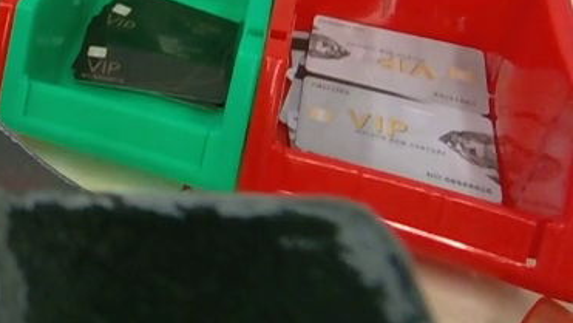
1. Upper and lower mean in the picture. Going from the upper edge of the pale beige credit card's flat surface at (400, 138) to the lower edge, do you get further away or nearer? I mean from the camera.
nearer
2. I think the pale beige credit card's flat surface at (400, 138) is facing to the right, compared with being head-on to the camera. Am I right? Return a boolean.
true
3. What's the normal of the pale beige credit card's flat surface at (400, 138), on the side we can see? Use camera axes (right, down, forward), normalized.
[0.21, -0.63, -0.75]
